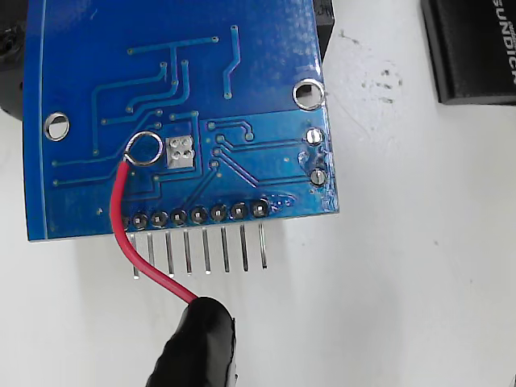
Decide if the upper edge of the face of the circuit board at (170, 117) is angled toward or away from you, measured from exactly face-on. Away
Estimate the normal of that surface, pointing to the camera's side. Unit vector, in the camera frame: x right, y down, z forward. (-0.02, -0.08, -1.00)
